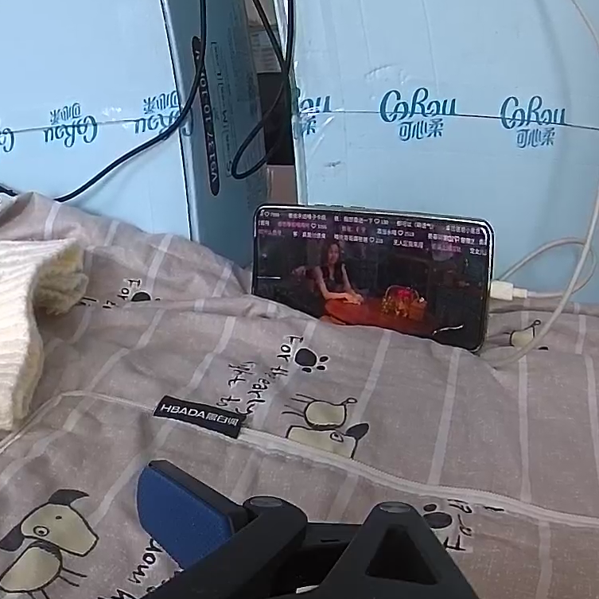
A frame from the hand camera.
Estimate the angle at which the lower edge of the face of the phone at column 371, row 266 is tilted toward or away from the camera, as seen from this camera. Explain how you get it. Normal (right, down, forward): [-0.29, 0.08, -0.95]
Result: away from the camera by 2°
